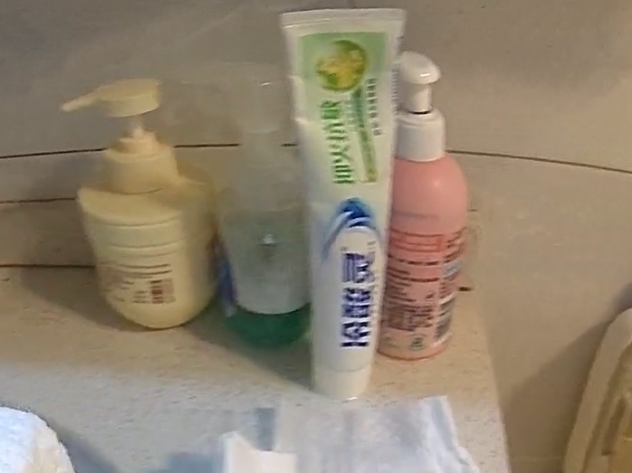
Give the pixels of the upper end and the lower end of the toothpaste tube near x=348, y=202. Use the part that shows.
x=337, y=6 and x=338, y=399

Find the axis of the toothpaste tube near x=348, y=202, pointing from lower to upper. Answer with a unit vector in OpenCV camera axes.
(0.02, -0.91, -0.42)

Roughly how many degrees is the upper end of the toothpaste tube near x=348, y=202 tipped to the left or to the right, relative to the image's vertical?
0°.

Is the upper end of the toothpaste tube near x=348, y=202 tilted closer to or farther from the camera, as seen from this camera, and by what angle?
Closer by 23°.

